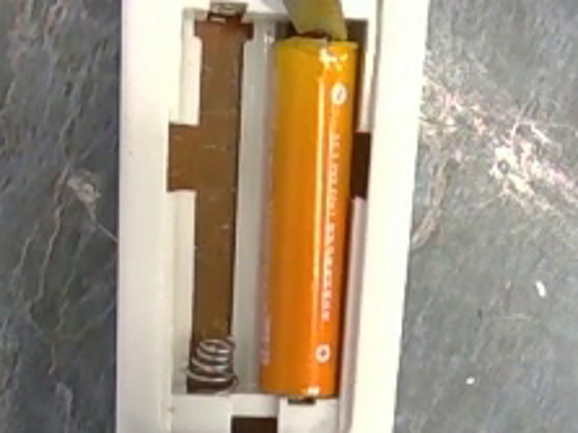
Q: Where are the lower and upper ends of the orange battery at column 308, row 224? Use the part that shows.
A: column 298, row 398 and column 320, row 38
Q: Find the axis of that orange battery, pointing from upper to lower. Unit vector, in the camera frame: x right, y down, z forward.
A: x=-0.05, y=1.00, z=0.03
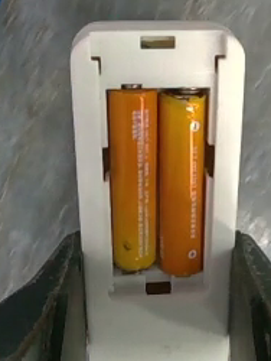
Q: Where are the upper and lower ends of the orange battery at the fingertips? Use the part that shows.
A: column 134, row 87 and column 133, row 270
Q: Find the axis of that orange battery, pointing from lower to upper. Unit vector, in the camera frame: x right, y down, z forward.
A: x=0.01, y=-0.92, z=-0.38
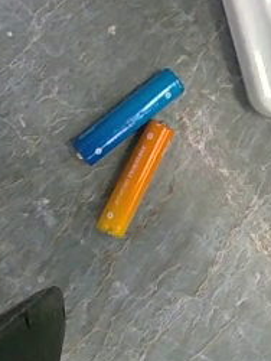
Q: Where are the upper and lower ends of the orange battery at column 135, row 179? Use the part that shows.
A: column 162, row 123 and column 108, row 234
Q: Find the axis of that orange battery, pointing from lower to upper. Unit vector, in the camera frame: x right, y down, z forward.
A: x=0.44, y=-0.90, z=-0.01
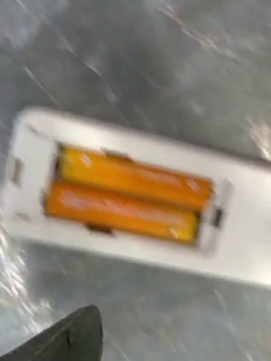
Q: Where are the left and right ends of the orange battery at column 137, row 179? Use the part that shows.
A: column 59, row 159 and column 211, row 198
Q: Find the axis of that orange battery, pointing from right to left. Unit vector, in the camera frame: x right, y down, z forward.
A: x=-0.97, y=-0.24, z=-0.07
